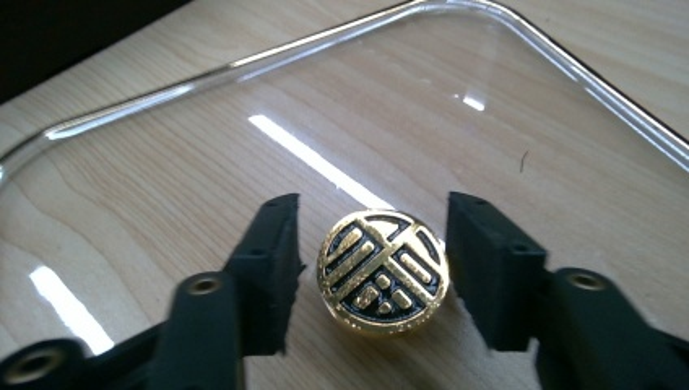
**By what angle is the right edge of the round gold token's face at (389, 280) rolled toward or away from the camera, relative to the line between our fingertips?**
Toward by 2°.

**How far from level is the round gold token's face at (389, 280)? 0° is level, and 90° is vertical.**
1°.

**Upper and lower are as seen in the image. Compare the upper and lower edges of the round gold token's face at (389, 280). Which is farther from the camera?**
Upper.

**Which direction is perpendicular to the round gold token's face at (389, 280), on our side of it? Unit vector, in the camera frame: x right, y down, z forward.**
x=-0.03, y=-0.53, z=-0.85

